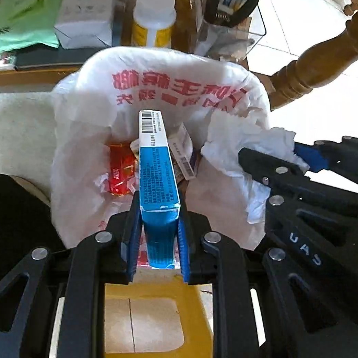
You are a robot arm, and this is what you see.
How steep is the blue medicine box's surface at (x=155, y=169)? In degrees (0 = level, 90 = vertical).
51°
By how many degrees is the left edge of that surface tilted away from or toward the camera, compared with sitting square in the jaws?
3° away
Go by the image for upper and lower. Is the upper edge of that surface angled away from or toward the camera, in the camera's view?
away
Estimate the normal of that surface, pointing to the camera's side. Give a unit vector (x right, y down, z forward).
x=0.02, y=-0.75, z=-0.66
